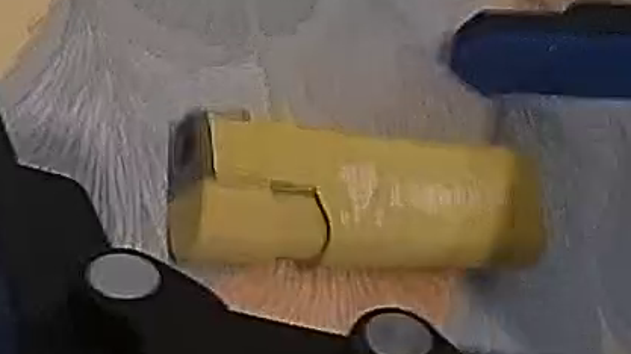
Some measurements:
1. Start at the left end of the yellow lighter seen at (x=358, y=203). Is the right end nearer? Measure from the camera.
No
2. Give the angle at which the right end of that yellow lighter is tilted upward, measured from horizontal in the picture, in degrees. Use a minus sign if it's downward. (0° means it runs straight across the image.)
-4
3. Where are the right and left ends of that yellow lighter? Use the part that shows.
(x=549, y=212) and (x=165, y=183)
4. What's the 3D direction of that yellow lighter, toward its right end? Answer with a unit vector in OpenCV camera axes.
[0.82, 0.11, 0.55]
